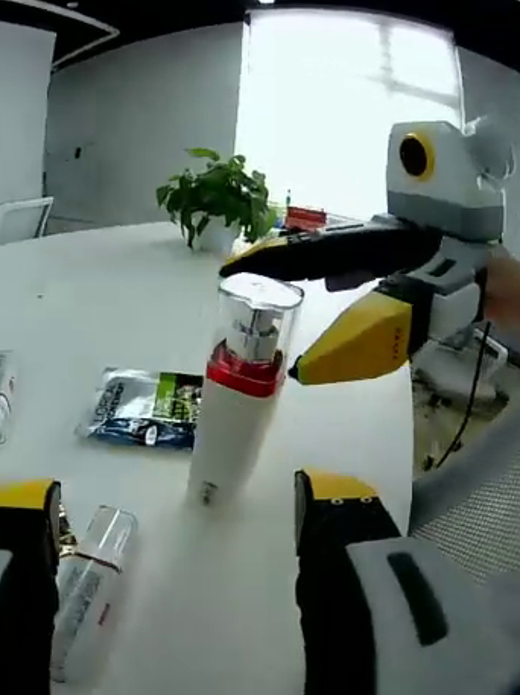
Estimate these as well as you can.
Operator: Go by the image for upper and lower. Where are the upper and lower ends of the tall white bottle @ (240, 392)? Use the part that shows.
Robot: (265, 276) and (207, 506)
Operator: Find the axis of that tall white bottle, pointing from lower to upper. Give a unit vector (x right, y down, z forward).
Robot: (0.21, -0.90, -0.39)
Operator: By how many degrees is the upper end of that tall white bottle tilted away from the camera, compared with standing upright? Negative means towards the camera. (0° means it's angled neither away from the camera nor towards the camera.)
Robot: 4
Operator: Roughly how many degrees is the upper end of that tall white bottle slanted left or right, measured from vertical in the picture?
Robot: Right by 14 deg.
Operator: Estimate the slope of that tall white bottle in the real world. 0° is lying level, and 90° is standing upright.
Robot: 86 deg.
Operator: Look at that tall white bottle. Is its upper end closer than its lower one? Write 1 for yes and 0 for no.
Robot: 1
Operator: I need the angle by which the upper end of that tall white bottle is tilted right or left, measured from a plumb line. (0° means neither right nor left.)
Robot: Right by 1 deg.
